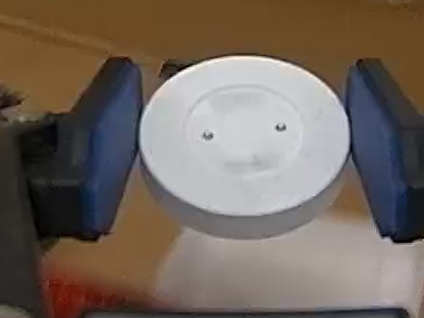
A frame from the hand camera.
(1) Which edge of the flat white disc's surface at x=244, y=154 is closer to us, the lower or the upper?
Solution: Lower.
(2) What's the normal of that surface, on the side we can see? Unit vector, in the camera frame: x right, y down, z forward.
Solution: (-0.02, -0.47, -0.88)
